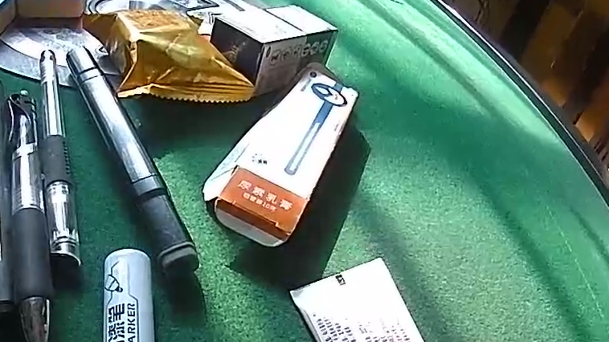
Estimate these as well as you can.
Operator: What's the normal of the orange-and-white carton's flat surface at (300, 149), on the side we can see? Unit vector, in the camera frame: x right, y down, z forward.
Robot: (0.34, -0.74, -0.58)
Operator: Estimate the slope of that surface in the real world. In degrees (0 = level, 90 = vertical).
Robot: 1°.
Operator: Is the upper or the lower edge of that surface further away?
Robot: The upper edge.
